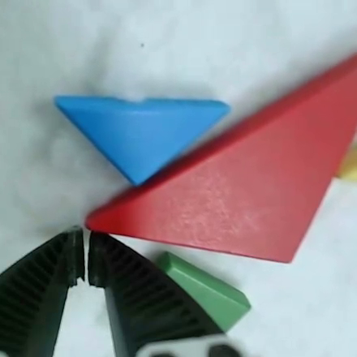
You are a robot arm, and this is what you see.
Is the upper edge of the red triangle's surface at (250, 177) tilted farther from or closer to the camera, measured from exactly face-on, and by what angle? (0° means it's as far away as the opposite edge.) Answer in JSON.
{"direction": "closer", "degrees": 22}
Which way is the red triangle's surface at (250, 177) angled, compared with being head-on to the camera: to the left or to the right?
Right
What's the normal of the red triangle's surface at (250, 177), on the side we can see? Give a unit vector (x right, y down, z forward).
(0.20, 0.34, -0.92)
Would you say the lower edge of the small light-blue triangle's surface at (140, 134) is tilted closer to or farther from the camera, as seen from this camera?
Farther
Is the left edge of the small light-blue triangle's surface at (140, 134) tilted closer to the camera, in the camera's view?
Yes
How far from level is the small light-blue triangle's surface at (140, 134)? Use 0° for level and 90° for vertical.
8°
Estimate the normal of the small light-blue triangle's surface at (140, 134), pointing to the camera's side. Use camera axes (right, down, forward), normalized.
(0.32, 0.42, -0.85)
